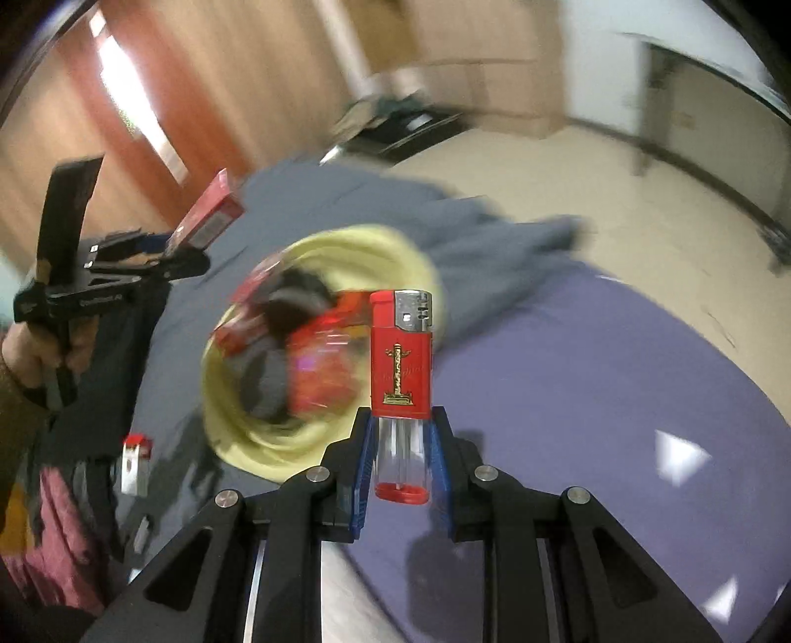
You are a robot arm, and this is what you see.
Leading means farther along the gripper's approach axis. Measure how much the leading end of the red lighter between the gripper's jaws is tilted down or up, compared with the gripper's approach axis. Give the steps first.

Ends: upper 399,290; lower 403,504
Axis, lower to upper (right, down, forward): x=-0.01, y=-0.97, z=0.23
Fingers: x=0.01, y=-0.21, z=0.98
Result: up by 65°

